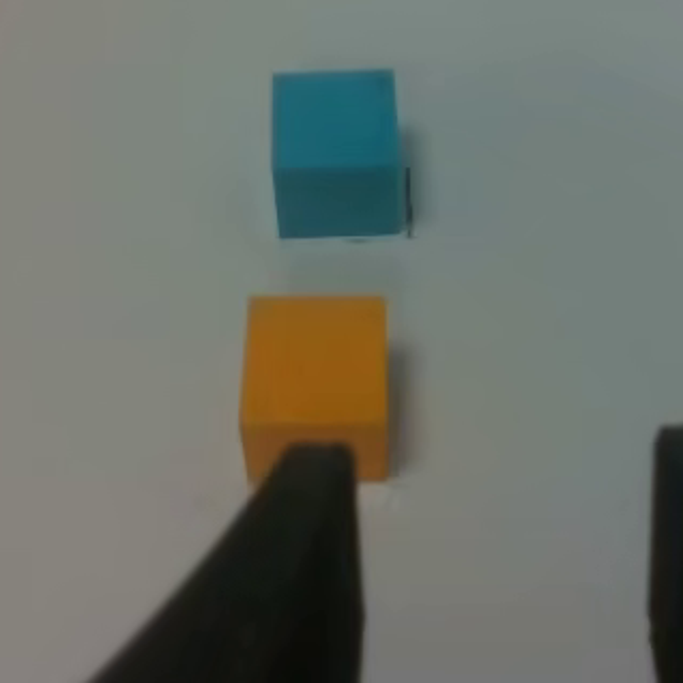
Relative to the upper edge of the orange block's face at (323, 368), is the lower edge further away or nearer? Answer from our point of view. nearer
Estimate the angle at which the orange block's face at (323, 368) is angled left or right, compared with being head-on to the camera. 1° left
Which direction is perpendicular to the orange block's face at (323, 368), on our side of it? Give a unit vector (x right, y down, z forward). x=-0.01, y=-0.48, z=-0.87
